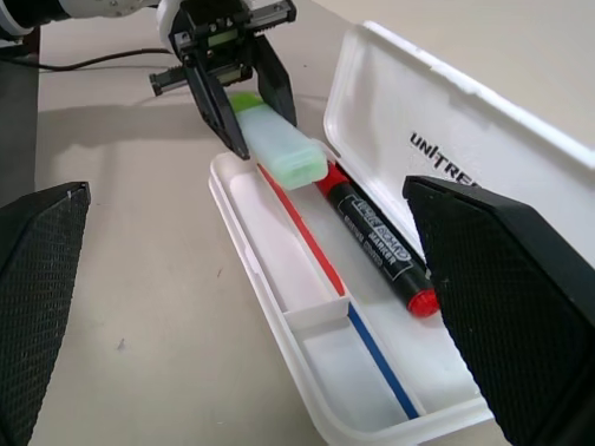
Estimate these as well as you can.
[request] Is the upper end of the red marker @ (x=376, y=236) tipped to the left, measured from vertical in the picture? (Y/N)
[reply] Y
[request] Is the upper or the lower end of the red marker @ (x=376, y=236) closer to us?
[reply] lower
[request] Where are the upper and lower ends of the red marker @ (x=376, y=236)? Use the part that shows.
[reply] (x=325, y=165) and (x=431, y=315)
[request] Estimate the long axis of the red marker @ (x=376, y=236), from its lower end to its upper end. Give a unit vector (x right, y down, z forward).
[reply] [-0.35, -0.67, 0.65]
